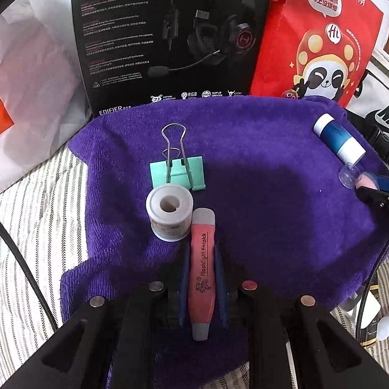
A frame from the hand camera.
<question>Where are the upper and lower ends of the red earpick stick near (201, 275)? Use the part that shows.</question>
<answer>(203, 208) and (199, 341)</answer>
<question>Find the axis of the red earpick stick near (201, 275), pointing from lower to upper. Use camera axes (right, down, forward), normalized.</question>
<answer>(0.05, -0.81, 0.58)</answer>
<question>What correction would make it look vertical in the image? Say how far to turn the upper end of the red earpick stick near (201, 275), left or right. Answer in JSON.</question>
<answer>{"turn": "left", "degrees": 2}</answer>
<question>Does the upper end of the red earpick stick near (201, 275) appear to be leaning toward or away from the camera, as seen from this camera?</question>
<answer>Away.</answer>
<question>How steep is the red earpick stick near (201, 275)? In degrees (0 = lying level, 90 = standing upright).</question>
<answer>3 degrees.</answer>
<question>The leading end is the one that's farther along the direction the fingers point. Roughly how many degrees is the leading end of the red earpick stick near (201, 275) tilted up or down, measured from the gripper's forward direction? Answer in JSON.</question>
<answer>{"direction": "up", "degrees": 41}</answer>
